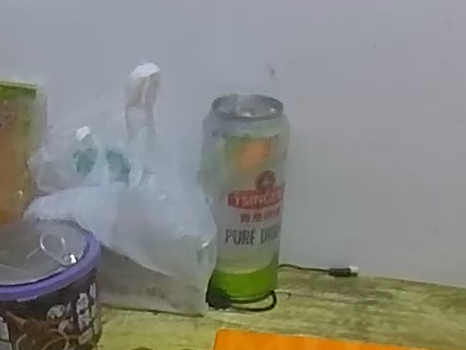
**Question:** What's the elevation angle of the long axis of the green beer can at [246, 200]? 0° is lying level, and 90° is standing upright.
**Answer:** 84 degrees

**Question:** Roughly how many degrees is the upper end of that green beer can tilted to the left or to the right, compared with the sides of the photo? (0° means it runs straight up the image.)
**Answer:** 2 degrees left

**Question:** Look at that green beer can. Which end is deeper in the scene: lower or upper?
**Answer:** Lower

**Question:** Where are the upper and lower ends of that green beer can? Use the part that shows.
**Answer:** [242, 93] and [250, 307]

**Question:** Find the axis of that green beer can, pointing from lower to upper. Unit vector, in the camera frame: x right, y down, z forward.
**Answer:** [-0.05, -0.93, -0.36]

